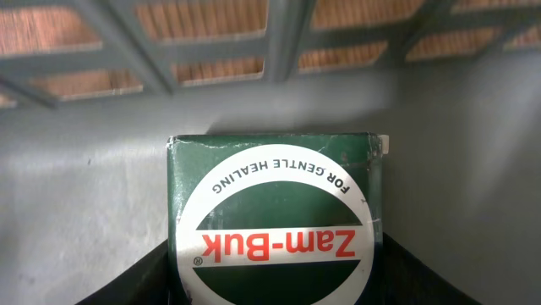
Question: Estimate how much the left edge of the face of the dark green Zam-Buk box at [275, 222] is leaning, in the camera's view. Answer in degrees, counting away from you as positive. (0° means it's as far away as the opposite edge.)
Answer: -5

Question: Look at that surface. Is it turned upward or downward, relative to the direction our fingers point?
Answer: Up.

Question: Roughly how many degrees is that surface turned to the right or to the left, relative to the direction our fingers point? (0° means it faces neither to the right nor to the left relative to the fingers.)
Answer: 5 deg right.

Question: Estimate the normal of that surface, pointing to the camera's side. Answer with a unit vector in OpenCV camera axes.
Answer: x=0.07, y=-0.02, z=-1.00

